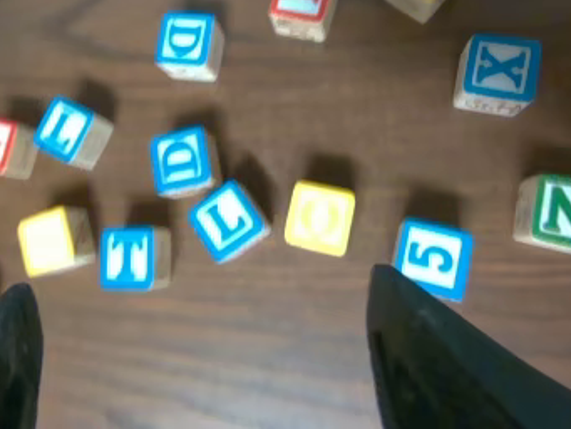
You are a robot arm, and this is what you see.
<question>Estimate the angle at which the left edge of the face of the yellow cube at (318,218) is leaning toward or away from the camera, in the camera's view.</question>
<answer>4 deg away from the camera</answer>
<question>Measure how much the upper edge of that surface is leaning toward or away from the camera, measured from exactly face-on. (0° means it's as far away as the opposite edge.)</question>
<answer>0 deg</answer>
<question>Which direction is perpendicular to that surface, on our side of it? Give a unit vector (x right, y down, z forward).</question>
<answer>[-0.13, -0.01, -0.99]</answer>
